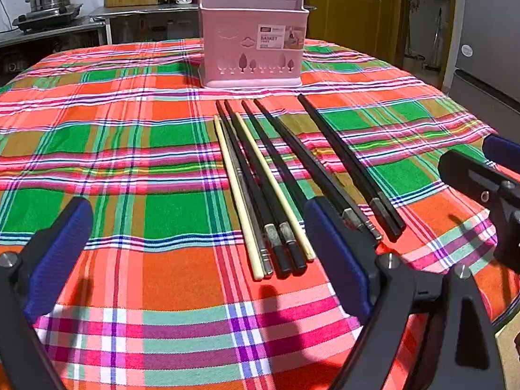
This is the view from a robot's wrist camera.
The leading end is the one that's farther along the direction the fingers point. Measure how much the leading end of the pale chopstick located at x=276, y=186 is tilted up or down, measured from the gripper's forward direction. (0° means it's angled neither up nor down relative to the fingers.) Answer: 12° up.
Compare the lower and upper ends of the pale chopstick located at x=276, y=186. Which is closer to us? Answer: The lower end.
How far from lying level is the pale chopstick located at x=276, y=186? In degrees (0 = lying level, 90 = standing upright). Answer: 0°.
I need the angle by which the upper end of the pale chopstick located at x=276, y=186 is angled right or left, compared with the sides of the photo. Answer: 27° left.
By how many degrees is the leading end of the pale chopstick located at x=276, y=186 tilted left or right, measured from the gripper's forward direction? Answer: 6° left.
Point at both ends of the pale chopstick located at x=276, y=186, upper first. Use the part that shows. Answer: x=236, y=112 and x=312, y=261
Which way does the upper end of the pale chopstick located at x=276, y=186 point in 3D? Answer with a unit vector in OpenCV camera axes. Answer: [-0.29, -0.66, 0.69]
